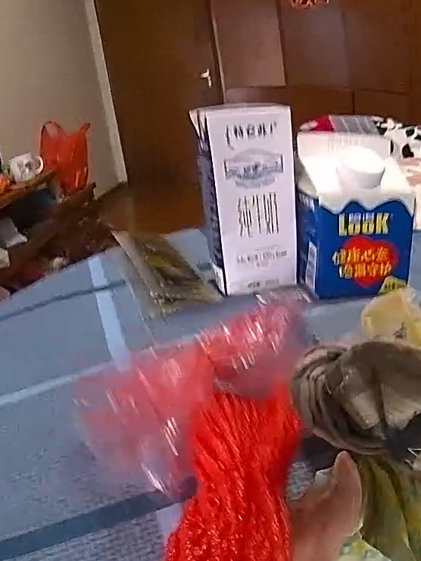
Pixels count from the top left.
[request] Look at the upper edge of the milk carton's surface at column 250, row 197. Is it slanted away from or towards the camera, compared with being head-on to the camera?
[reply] Towards
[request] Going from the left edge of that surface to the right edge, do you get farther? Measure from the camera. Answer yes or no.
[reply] Yes
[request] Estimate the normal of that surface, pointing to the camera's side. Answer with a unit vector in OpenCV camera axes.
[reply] x=0.26, y=0.37, z=-0.89
